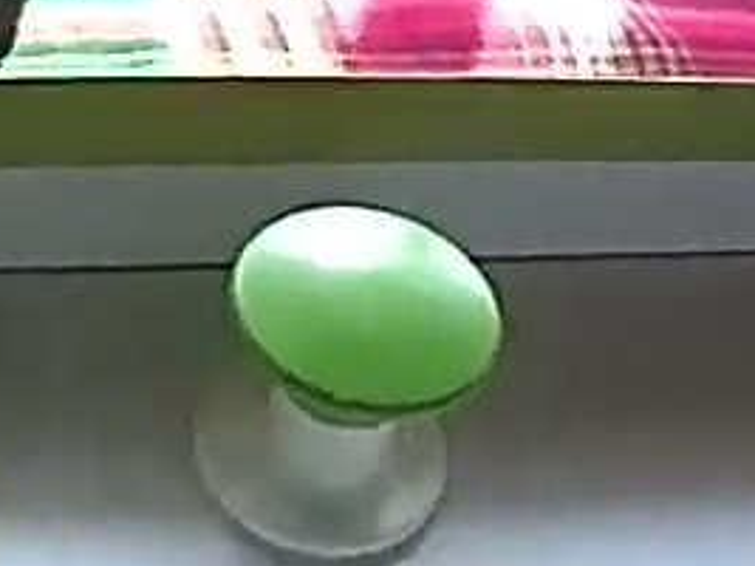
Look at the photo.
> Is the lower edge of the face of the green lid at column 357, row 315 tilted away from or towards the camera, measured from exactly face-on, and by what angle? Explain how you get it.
Normal (right, down, forward): [0.22, -0.68, -0.70]
Result: 43 deg towards the camera
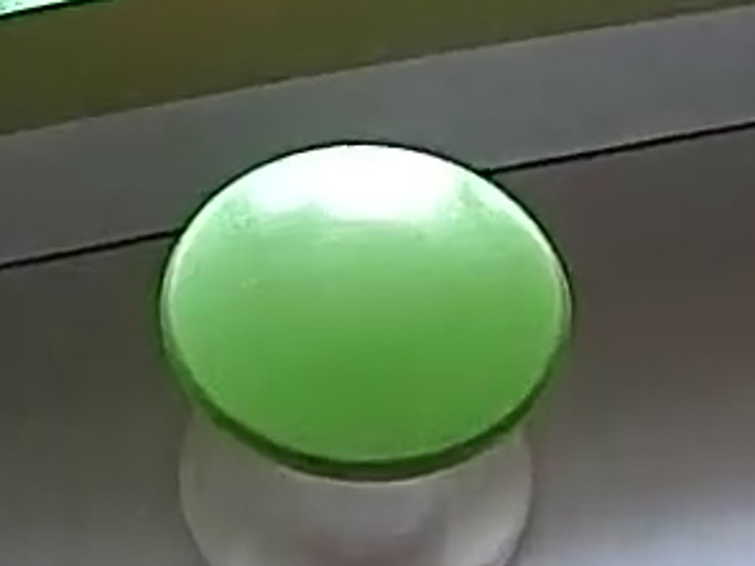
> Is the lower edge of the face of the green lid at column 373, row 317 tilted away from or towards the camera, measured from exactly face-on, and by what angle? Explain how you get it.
Normal (right, down, forward): [0.04, -0.61, -0.79]
Result: 36 deg towards the camera
